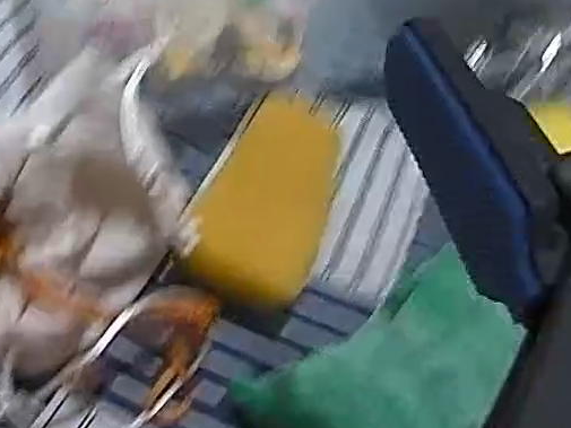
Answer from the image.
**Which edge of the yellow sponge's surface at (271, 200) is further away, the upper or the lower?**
The upper edge

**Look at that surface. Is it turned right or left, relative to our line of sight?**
Right

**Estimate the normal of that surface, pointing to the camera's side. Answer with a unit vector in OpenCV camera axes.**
(0.24, -0.41, -0.88)

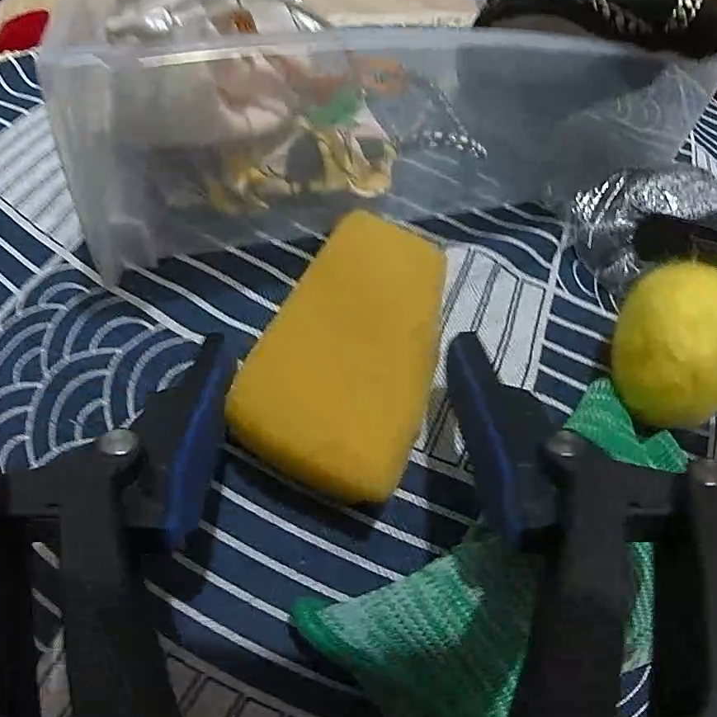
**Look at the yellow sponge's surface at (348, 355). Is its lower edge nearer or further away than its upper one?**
Nearer

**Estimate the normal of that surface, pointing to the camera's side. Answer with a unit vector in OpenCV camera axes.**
(0.17, -0.43, -0.89)

